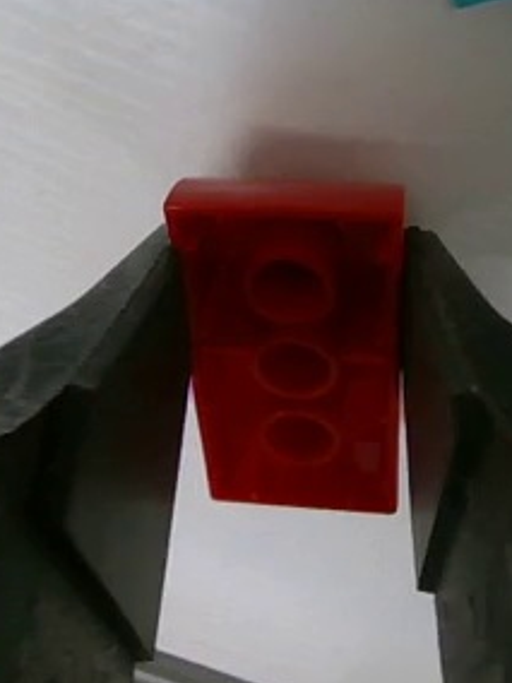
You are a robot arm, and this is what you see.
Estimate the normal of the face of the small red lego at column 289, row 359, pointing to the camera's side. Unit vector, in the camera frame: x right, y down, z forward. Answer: (-0.16, 0.62, -0.77)
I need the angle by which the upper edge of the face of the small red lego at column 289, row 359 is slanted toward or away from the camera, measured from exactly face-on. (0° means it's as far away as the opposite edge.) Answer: 40° toward.
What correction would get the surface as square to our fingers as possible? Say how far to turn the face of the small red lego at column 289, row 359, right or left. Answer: Turn it 5° right.
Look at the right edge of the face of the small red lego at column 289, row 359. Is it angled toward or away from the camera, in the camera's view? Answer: Toward.
